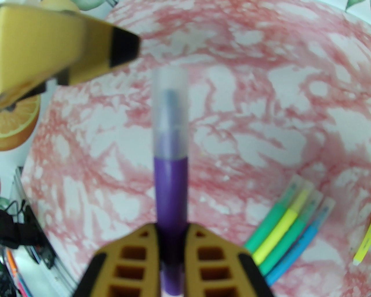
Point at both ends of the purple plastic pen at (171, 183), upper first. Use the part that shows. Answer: (170, 66) and (173, 295)
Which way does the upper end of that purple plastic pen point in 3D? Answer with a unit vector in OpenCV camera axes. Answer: [0.00, -0.98, -0.18]
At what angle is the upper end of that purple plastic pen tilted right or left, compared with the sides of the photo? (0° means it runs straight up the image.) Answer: Left by 1 deg.
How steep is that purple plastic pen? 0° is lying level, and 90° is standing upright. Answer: 24 deg.
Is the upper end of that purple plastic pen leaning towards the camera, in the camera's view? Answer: Yes.
